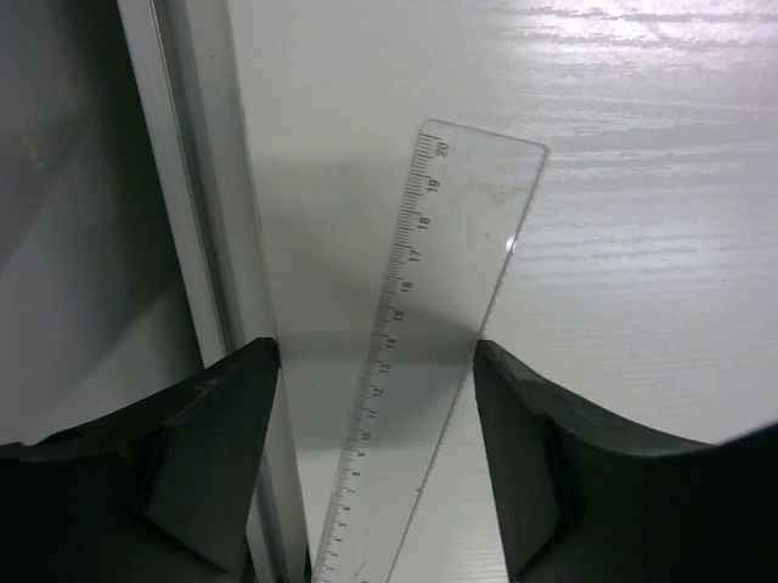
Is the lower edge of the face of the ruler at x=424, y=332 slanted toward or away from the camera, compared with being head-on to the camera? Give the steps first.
Normal (right, down, forward): (0.04, 0.48, -0.88)
Result: away from the camera
